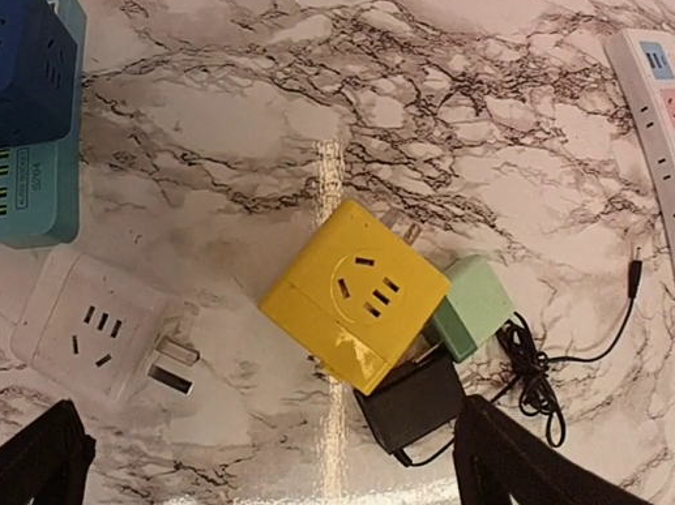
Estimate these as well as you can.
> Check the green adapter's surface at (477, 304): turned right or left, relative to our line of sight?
right
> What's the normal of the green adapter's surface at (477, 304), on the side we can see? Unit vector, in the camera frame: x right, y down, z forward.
(0.22, -0.15, -0.96)
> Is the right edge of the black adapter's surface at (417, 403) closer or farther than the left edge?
farther
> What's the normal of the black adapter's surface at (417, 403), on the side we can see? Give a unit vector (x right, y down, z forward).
(0.19, -0.13, -0.97)
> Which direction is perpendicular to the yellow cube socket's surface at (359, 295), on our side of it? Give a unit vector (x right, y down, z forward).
(0.19, -0.11, -0.98)
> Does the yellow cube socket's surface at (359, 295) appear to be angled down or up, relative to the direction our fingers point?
up
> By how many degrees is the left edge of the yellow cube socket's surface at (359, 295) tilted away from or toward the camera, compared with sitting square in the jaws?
3 degrees toward
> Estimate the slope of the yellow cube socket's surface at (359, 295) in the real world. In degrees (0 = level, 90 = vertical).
0 degrees
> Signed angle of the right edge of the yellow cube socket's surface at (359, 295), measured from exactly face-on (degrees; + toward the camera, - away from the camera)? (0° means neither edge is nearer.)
-14
